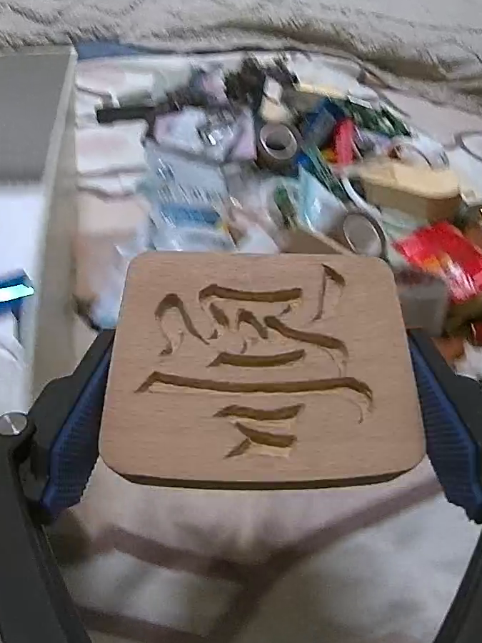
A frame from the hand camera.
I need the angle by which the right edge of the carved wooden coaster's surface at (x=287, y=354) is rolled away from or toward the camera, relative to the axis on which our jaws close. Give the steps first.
Normal (right, down, forward): [0.03, -0.47, -0.88]
Line between the fingertips: [1.00, 0.01, -0.03]
Result: Away by 3 degrees
